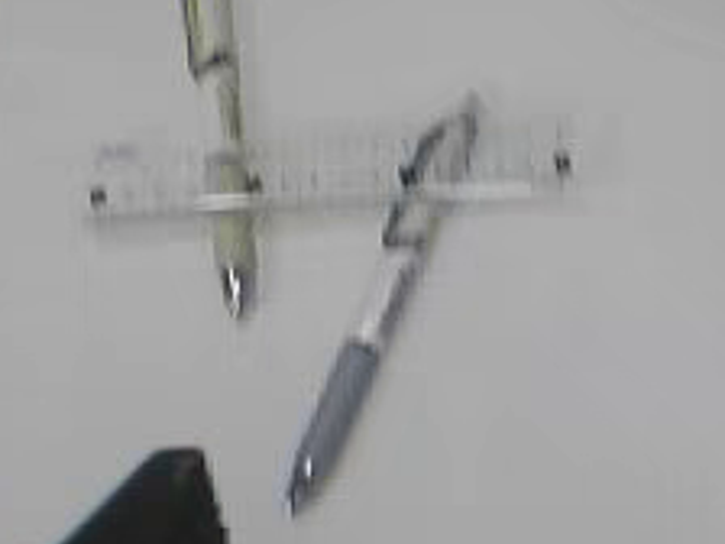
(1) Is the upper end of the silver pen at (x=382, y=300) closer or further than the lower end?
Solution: further
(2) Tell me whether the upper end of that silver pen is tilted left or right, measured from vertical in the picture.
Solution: right
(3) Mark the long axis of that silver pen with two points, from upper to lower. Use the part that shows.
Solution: (x=465, y=93) and (x=296, y=516)
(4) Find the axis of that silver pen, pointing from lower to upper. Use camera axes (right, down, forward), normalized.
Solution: [0.36, -0.90, 0.26]
